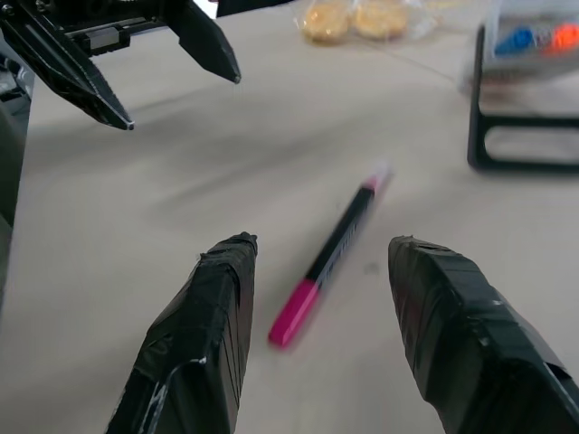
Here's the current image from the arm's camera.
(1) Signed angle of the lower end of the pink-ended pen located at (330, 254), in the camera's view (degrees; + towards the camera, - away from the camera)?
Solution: 39
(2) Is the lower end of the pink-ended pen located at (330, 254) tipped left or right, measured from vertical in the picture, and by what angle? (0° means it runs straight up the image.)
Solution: 31° left
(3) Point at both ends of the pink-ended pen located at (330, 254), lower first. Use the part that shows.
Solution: (275, 344) and (385, 164)
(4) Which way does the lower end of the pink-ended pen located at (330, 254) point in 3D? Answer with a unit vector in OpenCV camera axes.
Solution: (-0.49, 0.63, -0.60)
